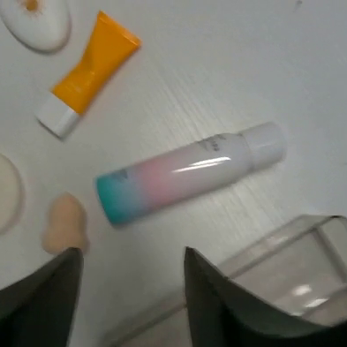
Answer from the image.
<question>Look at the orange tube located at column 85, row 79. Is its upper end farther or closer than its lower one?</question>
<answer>farther</answer>
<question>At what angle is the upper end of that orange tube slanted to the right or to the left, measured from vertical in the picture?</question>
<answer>right by 35 deg</answer>
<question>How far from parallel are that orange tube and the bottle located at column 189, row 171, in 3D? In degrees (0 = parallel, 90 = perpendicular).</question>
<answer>34 deg</answer>
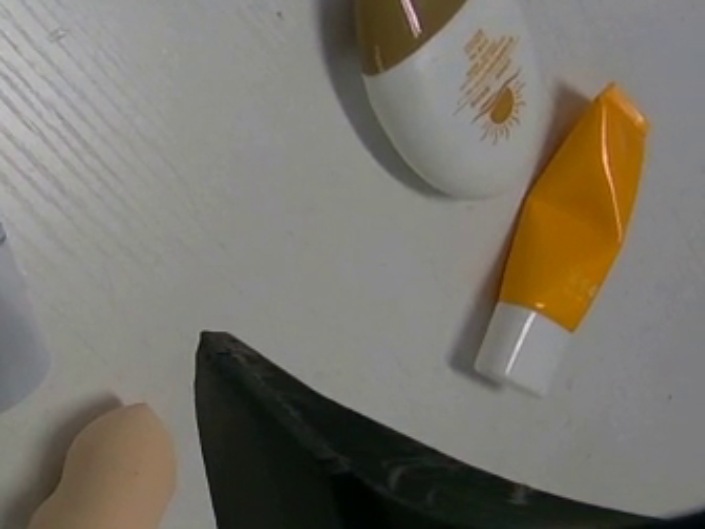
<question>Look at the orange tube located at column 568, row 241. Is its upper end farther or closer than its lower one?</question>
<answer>farther</answer>
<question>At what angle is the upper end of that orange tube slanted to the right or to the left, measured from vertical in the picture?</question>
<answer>right by 22 deg</answer>
